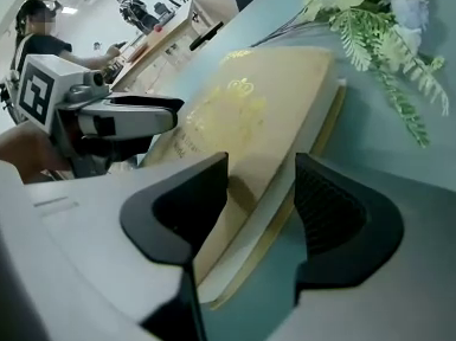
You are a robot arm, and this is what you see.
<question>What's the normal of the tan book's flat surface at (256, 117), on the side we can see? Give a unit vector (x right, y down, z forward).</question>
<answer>(-0.63, -0.25, -0.74)</answer>
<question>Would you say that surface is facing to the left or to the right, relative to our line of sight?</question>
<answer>Left</answer>
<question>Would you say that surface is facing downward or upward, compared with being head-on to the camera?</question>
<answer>Up</answer>
